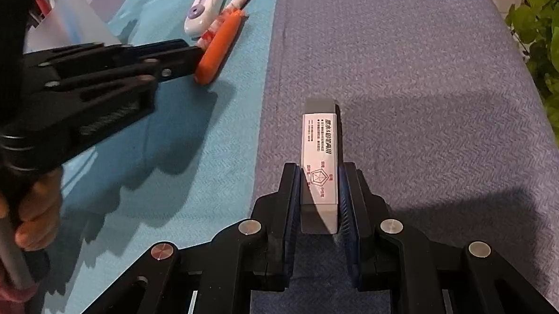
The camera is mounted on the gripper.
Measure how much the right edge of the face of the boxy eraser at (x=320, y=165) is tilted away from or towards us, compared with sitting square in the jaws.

5° towards

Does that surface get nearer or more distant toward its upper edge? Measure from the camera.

more distant

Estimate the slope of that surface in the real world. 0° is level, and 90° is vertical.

10°

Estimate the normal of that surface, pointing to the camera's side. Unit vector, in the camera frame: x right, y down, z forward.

[-0.20, -0.36, -0.91]

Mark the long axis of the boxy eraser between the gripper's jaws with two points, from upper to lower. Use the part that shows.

(x=320, y=99) and (x=318, y=234)

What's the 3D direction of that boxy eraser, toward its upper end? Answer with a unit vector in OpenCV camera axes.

[0.07, -0.94, 0.35]

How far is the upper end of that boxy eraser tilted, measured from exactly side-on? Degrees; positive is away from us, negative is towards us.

20

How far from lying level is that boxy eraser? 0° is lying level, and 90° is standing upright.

1°

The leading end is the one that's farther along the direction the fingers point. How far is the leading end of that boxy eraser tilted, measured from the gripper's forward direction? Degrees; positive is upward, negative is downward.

43

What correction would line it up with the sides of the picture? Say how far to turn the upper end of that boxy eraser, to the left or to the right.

turn it 1° left

